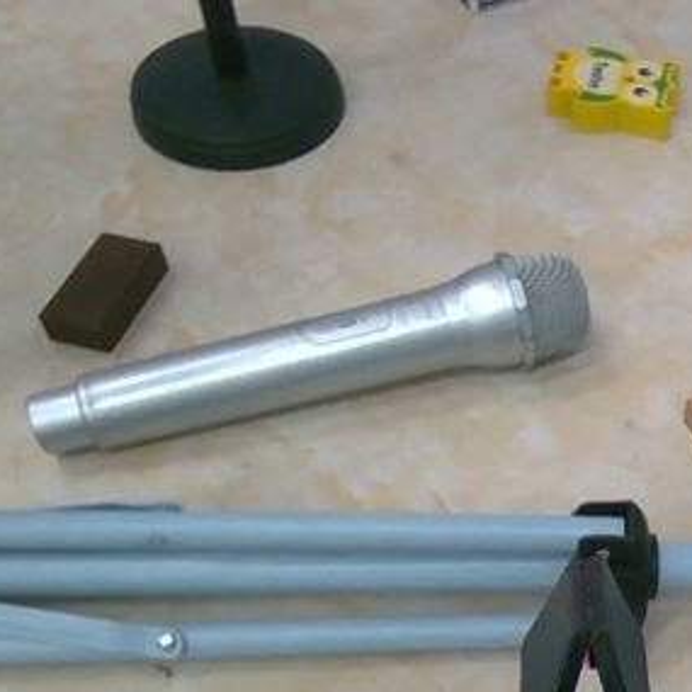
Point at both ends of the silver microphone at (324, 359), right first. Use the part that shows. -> (587, 293) and (34, 432)
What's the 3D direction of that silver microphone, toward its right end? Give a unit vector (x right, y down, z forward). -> [0.96, -0.27, -0.01]
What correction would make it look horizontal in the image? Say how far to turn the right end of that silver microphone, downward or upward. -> Turn it down by 14 degrees
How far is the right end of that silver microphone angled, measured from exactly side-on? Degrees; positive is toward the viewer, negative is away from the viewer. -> 2
